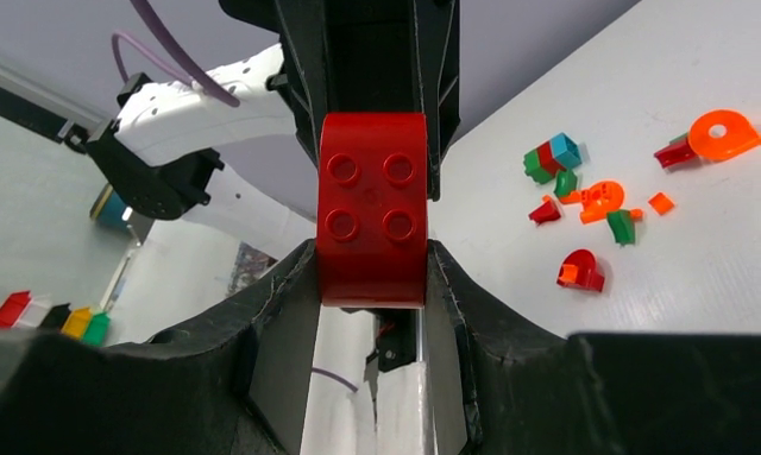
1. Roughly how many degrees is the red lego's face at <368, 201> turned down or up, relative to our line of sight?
up by 8 deg
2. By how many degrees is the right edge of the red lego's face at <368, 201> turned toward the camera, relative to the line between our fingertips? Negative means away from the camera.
-2
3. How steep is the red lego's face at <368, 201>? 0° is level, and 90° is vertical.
59 deg
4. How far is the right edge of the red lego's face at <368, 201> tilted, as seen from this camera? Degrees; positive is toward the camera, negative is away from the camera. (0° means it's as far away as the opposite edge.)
2
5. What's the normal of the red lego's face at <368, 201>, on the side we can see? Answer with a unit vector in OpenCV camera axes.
(0.00, -0.08, -1.00)
